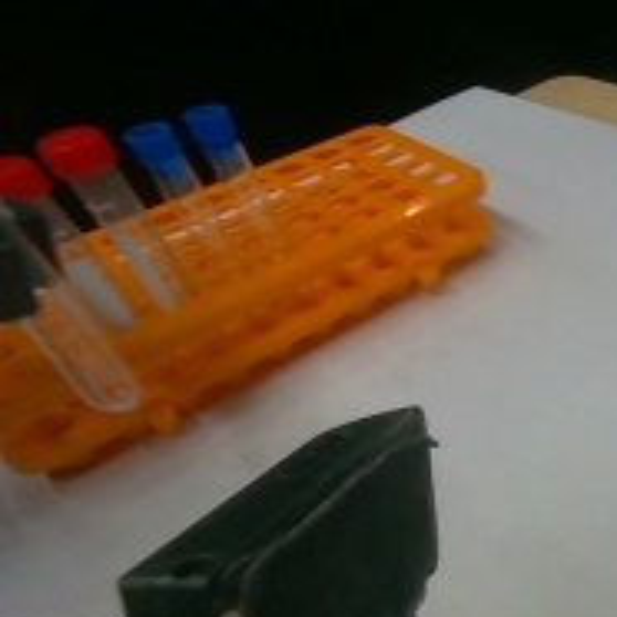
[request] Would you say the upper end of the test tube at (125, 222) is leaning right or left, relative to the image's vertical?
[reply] Left
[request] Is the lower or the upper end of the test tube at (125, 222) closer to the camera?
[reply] Upper
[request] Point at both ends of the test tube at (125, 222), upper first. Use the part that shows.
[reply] (62, 130) and (180, 304)
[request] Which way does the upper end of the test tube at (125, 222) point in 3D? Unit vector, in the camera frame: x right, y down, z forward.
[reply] [-0.33, -0.76, -0.56]
